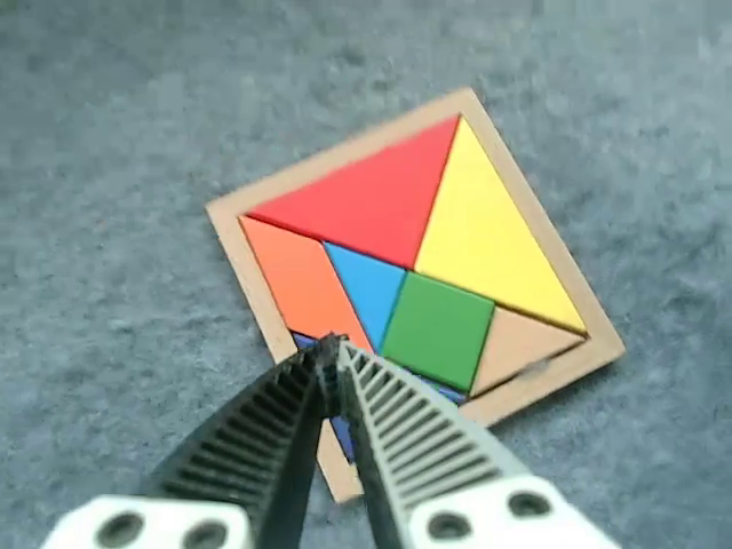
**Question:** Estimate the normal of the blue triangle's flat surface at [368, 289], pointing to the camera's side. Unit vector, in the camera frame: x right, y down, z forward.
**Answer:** (0.02, -0.24, -0.97)

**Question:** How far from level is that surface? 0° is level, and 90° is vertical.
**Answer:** 1°

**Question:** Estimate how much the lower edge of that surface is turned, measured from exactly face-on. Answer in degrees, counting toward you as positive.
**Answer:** 12

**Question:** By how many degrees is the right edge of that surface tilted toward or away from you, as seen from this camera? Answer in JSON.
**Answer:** {"direction": "away", "degrees": 2}

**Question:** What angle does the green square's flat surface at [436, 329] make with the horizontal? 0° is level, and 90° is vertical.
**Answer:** 1°

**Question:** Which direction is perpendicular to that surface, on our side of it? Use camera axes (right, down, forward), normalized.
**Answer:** (0.03, -0.24, -0.97)

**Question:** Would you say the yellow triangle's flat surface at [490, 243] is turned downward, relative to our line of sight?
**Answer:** no

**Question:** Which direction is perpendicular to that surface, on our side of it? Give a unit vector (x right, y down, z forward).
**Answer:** (0.04, -0.23, -0.97)

